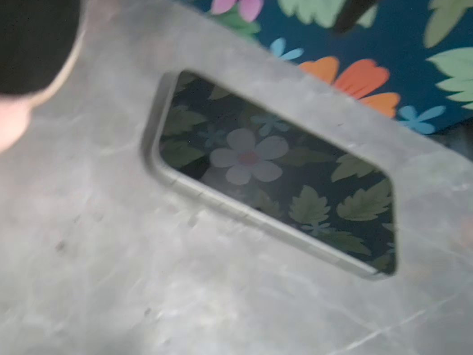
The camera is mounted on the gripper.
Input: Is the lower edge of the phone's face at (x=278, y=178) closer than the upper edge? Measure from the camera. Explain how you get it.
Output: Normal (right, down, forward): (0.58, -0.46, -0.68)
Result: yep
